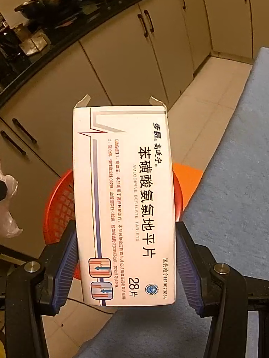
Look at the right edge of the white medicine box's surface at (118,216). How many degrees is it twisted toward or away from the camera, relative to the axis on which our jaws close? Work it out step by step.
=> Normal (right, down, forward): [0.04, -0.04, -1.00]
Line between the fingertips: [1.00, 0.00, 0.05]
Result: 0°
